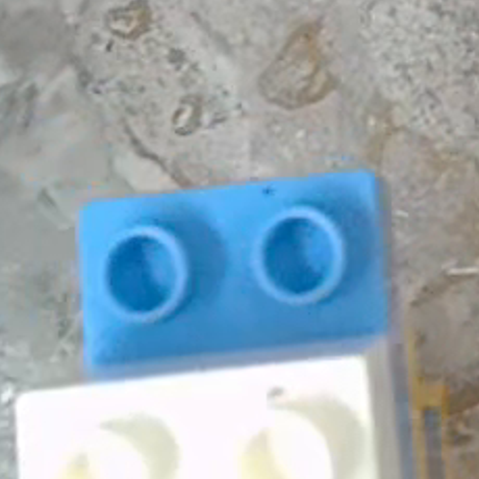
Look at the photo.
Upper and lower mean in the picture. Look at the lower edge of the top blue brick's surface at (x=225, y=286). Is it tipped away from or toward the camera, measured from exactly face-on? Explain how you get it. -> Normal (right, down, forward): x=-0.10, y=-0.18, z=-0.98
Result: toward
